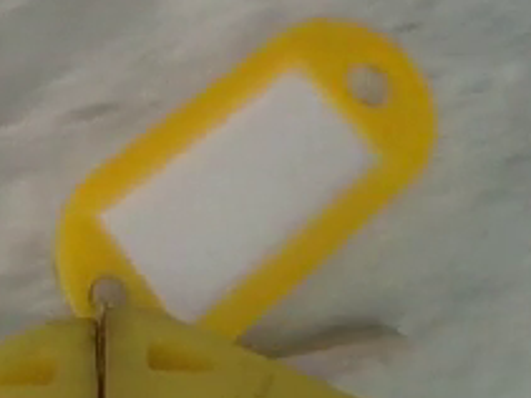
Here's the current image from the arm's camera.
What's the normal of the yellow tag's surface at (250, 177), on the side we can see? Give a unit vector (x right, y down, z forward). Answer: x=0.22, y=0.01, z=-0.98
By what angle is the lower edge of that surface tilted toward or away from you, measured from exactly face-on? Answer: 0°.
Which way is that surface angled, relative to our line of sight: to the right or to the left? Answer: Right.
